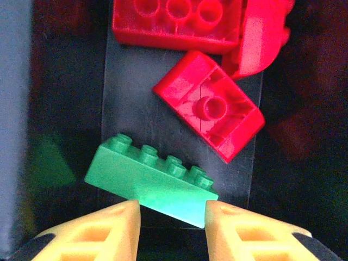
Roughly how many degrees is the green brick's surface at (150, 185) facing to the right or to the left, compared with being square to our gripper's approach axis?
right by 6°
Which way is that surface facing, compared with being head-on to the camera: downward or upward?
down
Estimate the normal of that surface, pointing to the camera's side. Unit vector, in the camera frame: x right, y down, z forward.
x=0.11, y=0.13, z=-0.99
